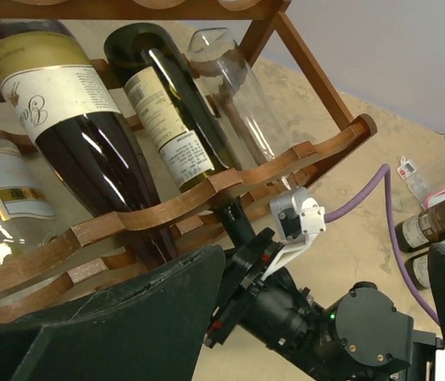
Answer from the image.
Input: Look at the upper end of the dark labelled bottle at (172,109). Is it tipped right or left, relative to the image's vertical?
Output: Left
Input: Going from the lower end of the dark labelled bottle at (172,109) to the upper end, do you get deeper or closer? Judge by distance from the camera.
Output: Deeper
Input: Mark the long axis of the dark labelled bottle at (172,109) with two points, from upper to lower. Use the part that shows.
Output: (129,24) and (208,180)
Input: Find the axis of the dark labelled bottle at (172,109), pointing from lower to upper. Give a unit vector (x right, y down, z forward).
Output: x=-0.43, y=-0.89, z=0.16
